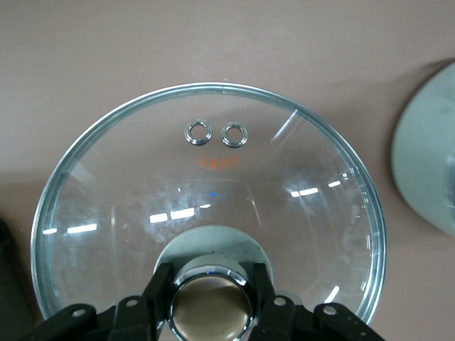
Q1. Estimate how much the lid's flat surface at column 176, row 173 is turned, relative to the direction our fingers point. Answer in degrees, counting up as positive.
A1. -3

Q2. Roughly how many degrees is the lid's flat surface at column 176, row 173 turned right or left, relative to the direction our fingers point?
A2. 1 deg left.

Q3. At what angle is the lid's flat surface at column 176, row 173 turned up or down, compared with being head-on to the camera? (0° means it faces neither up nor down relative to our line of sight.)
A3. 8 deg down.

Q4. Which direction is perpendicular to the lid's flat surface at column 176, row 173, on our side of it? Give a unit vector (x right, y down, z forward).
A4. [-0.03, 0.12, -0.99]

